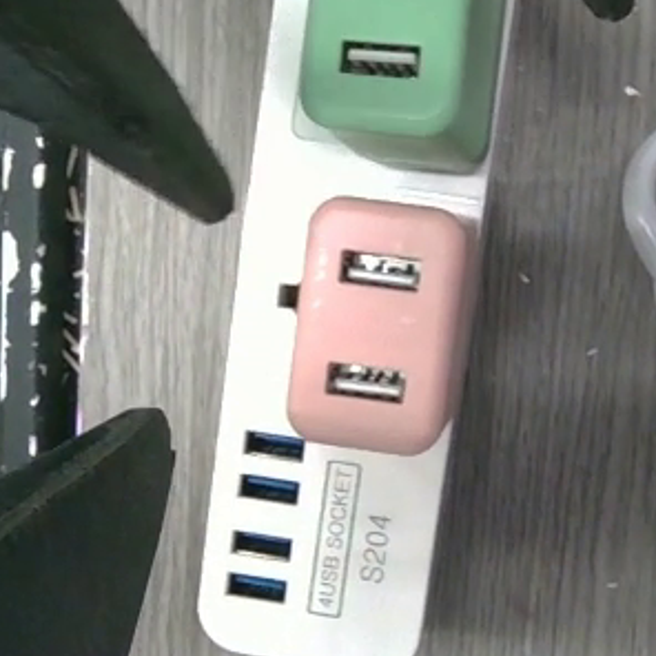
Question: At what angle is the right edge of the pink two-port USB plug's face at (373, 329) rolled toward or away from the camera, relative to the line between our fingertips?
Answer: 6° toward.

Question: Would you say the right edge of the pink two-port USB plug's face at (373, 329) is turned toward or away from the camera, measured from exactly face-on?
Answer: Toward.

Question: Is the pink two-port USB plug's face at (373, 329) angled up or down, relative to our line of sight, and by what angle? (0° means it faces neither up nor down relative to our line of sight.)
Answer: 3° down.

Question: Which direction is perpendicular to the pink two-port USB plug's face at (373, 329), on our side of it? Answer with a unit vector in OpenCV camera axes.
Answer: (-0.22, 0.05, -0.97)

